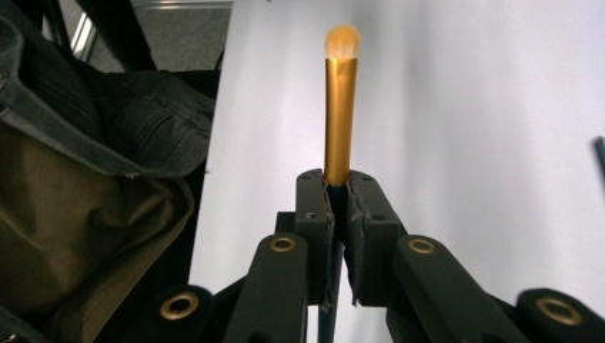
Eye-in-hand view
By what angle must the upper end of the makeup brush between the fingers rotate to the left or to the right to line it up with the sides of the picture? turn it 2° left
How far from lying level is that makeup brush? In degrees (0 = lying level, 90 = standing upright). 51°
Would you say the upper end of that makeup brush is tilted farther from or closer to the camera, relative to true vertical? farther
